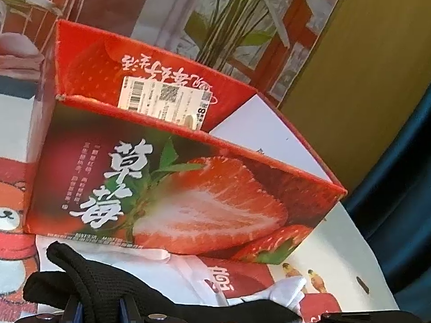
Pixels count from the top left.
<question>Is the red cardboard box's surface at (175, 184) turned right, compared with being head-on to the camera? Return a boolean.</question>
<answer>True</answer>
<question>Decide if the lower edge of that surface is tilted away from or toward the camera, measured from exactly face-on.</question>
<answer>Away.</answer>
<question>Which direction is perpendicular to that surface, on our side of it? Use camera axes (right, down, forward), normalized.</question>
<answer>(0.34, 0.60, -0.72)</answer>
